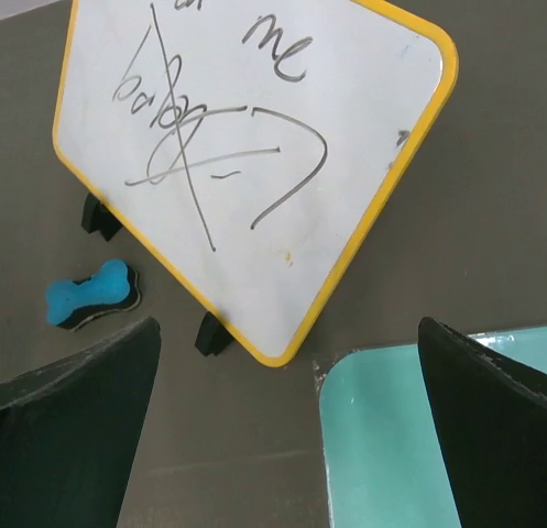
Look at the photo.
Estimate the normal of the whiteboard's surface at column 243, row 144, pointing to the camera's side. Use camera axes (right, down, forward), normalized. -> (-0.61, 0.15, -0.78)
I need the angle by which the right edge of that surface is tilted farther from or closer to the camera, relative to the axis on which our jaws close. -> 35 degrees closer to the camera
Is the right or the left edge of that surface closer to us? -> the right edge
